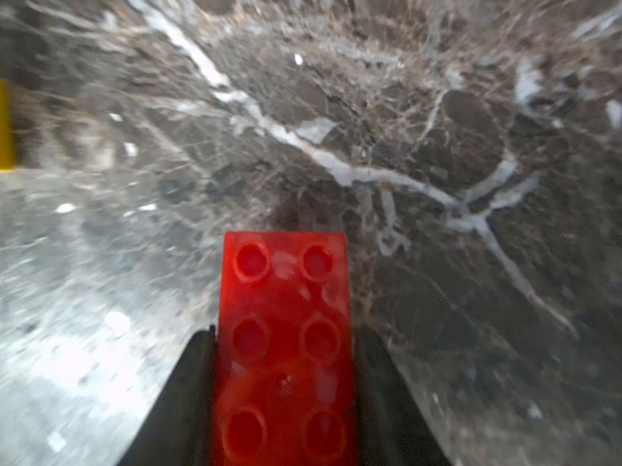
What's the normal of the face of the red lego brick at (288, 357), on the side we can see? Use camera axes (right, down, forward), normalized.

(0.12, -0.31, -0.94)

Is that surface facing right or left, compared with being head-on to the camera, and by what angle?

4° right

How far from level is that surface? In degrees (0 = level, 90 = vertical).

26°

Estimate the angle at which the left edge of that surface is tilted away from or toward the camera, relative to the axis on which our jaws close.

3° toward

